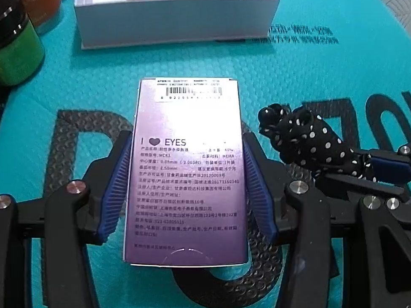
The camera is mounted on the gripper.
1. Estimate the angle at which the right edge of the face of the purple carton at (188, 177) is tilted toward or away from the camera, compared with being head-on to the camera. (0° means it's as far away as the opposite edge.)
Away by 4°.
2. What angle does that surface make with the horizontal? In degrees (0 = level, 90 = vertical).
7°.
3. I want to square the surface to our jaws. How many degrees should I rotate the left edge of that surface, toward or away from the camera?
Turn it away from the camera by 2°.
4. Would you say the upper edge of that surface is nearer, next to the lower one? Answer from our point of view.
No.
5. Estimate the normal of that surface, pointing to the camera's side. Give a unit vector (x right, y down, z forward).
x=0.12, y=-0.27, z=-0.95
